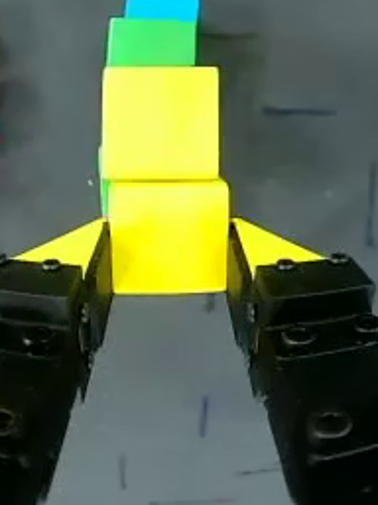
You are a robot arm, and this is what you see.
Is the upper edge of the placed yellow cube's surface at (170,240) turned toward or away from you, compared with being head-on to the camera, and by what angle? toward by 14°
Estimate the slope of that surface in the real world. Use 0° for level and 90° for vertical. 2°
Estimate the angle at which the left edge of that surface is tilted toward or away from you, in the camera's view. toward by 2°
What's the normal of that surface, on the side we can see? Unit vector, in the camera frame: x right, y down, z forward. (0.08, 0.26, -0.96)
